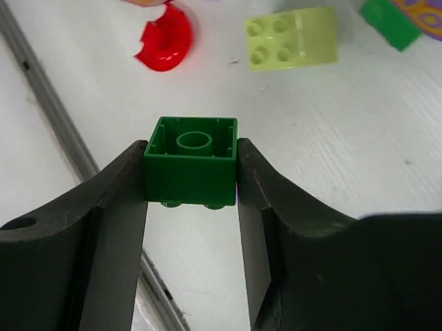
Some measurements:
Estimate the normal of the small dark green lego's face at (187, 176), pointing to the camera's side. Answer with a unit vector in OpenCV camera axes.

x=-0.08, y=0.55, z=-0.83

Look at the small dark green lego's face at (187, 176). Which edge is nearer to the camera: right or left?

the right edge

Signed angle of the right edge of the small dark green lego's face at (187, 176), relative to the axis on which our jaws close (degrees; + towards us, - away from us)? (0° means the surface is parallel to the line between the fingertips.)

7

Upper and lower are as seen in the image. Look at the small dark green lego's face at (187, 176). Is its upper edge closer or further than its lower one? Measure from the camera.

closer

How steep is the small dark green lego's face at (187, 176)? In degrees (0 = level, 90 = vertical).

28 degrees

